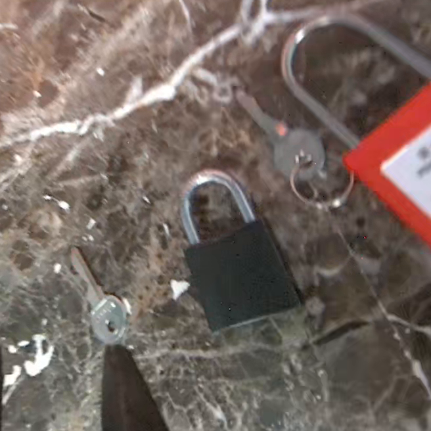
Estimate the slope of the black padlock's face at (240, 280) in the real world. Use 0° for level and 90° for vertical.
3 deg.
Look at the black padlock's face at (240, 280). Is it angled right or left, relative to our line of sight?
Left.
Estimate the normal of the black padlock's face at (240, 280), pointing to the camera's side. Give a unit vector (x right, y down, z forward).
(-0.36, -0.04, -0.93)
